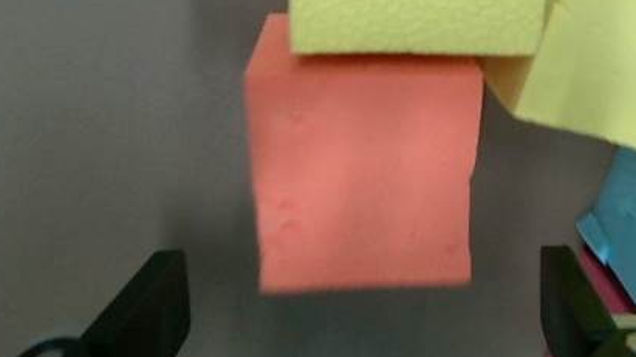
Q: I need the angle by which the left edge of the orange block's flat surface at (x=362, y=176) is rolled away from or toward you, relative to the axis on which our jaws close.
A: toward me by 6 degrees
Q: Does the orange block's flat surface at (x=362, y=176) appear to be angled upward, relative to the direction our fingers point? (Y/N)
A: N
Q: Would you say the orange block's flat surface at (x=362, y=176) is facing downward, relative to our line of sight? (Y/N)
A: Y
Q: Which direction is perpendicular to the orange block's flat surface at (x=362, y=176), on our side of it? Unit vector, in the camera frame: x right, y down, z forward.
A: (-0.01, 0.47, -0.88)
